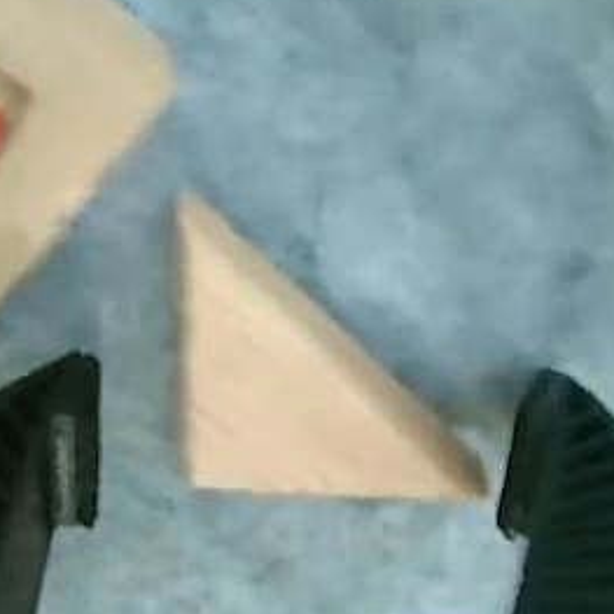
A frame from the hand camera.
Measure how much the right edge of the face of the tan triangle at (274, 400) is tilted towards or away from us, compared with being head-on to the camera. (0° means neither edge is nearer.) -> away by 2°
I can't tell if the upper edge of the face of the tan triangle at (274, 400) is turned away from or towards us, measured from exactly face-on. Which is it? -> towards
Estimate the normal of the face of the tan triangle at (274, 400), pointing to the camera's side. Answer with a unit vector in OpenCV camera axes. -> (0.06, 0.52, -0.85)
